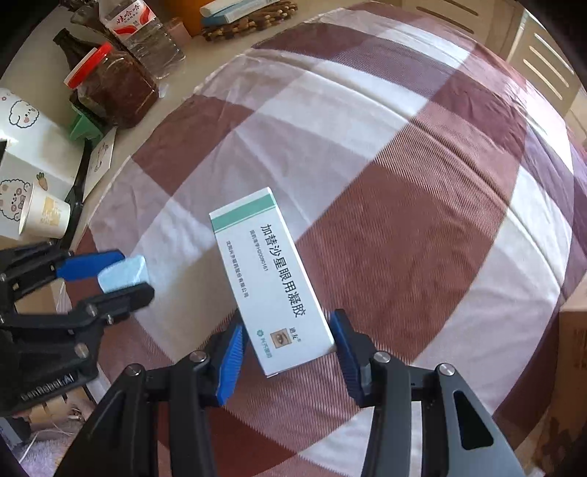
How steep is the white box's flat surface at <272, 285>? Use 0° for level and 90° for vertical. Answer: 7 deg
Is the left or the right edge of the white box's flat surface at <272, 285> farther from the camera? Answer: left
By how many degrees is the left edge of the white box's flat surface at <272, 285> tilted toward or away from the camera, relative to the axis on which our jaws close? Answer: 6 deg away
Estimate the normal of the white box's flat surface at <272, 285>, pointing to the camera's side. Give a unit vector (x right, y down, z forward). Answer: (-0.08, -0.30, -0.95)
